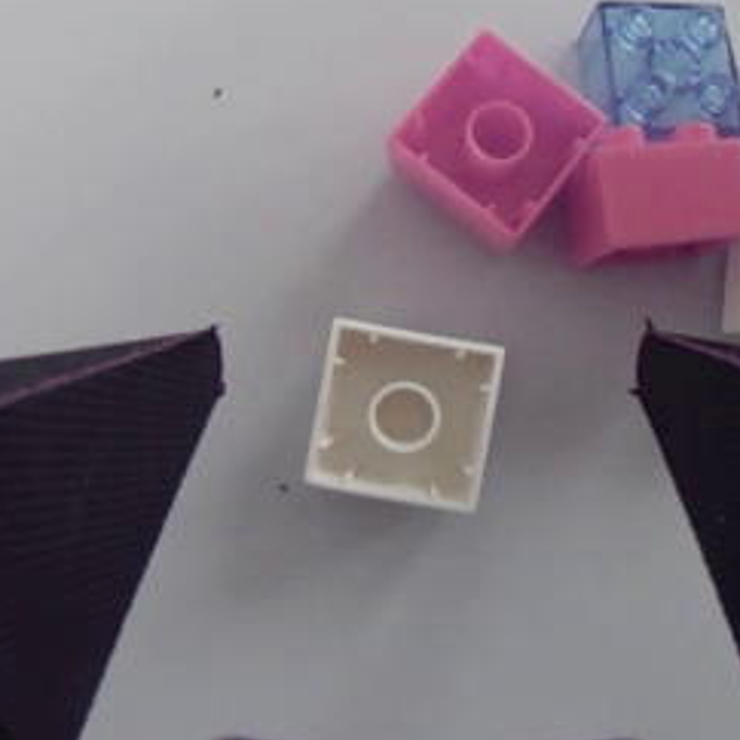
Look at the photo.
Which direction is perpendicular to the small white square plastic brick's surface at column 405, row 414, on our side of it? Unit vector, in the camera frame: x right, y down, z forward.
(-0.08, 0.05, -1.00)
